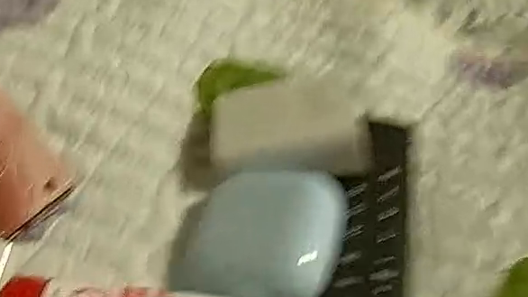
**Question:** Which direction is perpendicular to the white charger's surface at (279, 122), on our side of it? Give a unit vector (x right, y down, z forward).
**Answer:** x=-0.26, y=-0.65, z=-0.72

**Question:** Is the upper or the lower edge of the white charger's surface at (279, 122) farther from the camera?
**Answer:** upper

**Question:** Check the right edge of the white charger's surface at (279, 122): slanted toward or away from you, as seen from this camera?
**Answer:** toward

